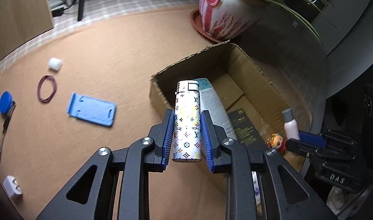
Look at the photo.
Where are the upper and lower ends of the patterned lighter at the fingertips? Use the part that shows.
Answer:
(x=189, y=80) and (x=184, y=162)
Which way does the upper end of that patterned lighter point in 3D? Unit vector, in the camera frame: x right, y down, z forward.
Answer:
x=0.05, y=-0.92, z=0.40
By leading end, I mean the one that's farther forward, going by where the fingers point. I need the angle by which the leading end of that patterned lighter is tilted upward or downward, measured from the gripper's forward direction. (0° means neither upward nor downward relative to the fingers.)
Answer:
38 degrees upward
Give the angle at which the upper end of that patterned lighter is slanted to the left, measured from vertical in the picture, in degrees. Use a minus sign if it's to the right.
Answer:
-3
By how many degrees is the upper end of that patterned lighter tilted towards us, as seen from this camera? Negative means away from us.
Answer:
-21
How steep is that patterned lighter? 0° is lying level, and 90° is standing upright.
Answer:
2 degrees
